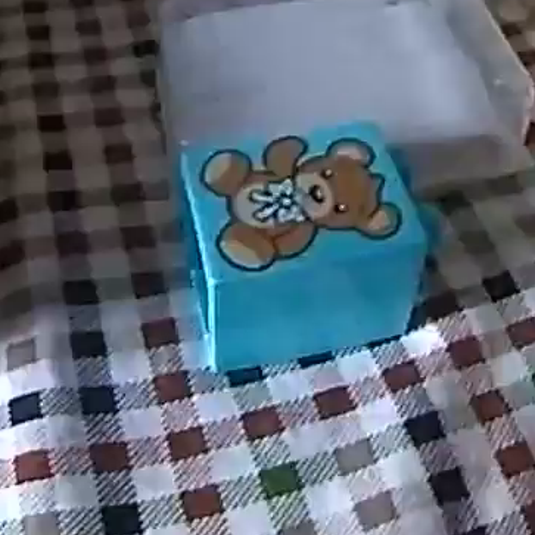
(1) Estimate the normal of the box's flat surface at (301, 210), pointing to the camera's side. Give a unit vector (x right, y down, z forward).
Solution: [0.01, -0.59, -0.81]
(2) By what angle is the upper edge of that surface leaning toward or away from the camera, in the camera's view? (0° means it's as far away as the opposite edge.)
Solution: away from the camera by 40°
